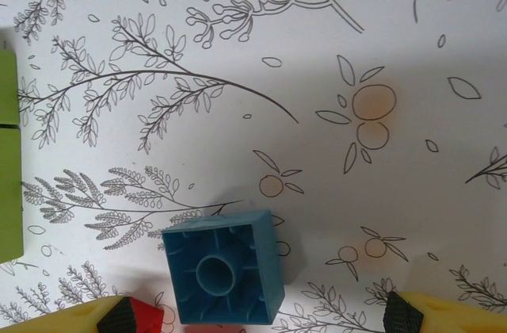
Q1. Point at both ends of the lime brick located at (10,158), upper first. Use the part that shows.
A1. (7,50) and (12,261)

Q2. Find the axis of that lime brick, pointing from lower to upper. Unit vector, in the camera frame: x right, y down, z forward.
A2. (0.11, -0.99, -0.09)

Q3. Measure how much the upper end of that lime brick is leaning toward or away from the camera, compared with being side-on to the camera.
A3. 7 degrees toward

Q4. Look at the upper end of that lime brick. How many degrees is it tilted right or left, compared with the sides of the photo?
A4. 1 degree left

